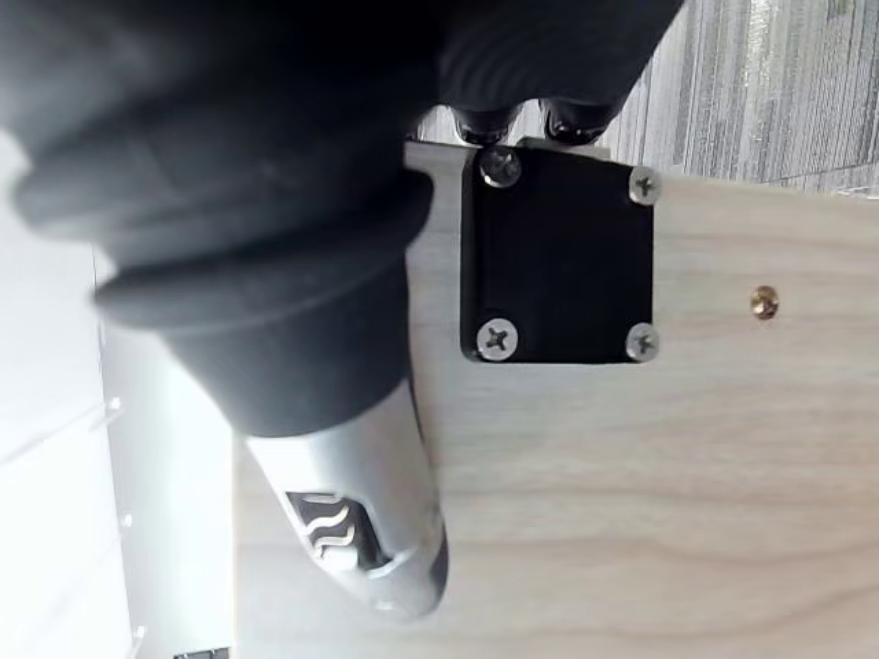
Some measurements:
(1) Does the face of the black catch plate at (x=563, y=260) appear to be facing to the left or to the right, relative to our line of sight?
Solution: right
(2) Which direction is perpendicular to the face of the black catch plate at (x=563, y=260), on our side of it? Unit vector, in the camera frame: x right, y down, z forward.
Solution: x=0.25, y=0.01, z=-0.97
